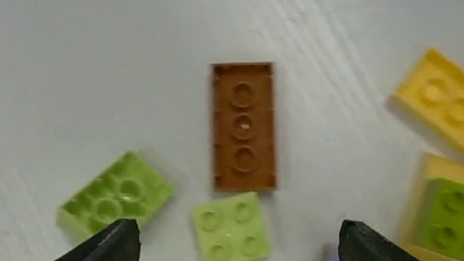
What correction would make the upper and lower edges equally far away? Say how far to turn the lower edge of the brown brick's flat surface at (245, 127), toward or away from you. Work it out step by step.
Normal (right, down, forward): (-0.04, -0.16, -0.99)
Result: turn it away from me by 10 deg
